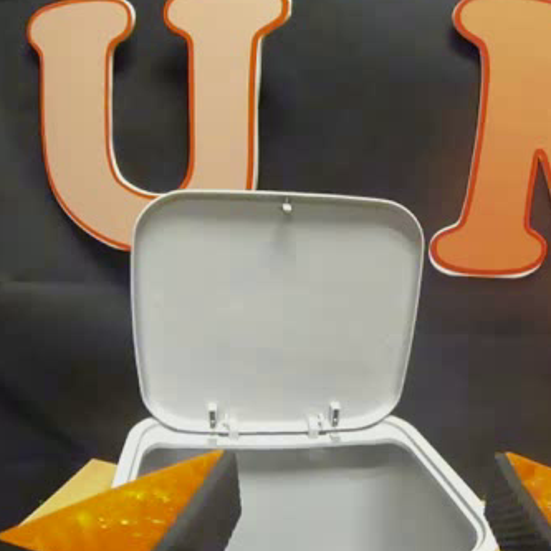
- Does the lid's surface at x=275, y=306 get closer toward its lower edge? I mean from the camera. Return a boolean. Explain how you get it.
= Normal (right, down, forward): x=0.13, y=0.27, z=-0.95
Result: False
